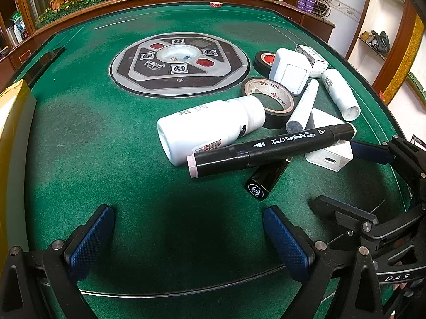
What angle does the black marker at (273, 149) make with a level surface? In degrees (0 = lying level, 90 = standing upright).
6 degrees
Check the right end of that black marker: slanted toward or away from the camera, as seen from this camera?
away
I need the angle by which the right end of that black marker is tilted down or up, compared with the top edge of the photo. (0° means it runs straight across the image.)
13 degrees up
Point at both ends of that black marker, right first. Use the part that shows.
(355, 130) and (188, 167)
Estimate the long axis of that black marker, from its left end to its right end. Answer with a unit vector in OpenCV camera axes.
[0.97, -0.20, 0.12]
